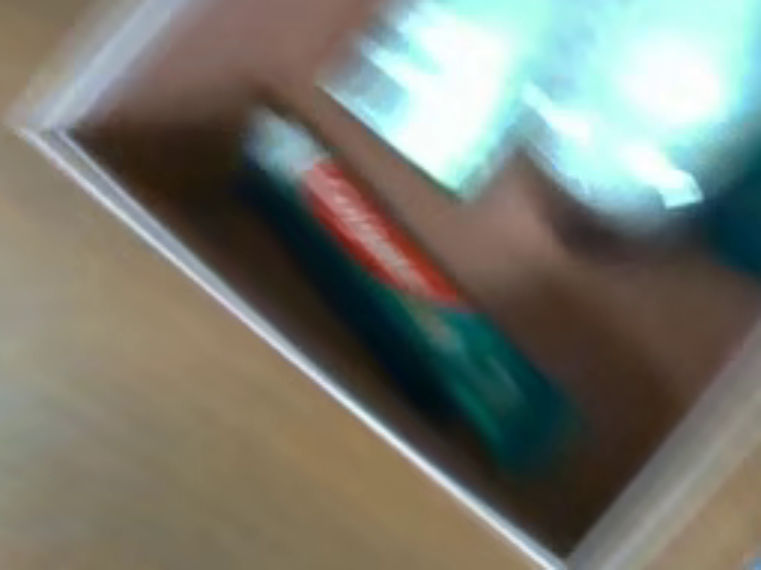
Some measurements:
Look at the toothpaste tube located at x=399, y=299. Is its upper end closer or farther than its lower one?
Farther
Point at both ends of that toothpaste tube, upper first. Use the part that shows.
x=244, y=128 and x=547, y=461
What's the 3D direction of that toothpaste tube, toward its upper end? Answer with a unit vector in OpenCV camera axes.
(-0.66, -0.73, 0.16)
